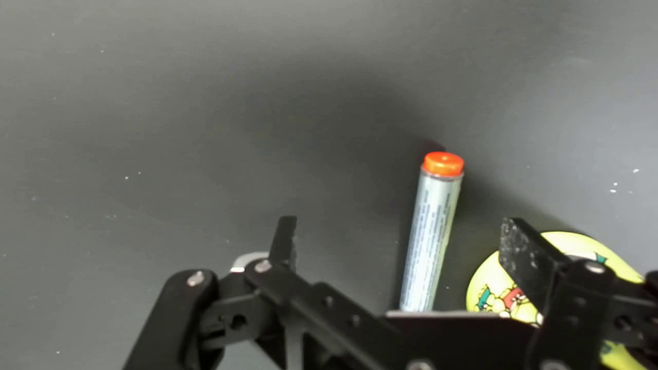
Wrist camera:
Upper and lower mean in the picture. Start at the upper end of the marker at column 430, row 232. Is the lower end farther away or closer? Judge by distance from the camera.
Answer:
Farther away
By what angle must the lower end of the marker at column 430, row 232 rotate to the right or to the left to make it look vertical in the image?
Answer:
Turn it 12° right
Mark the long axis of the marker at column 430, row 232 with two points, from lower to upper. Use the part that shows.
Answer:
column 413, row 313 and column 447, row 152
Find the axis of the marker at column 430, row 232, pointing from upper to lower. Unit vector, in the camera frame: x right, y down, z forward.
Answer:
x=-0.06, y=0.90, z=0.44
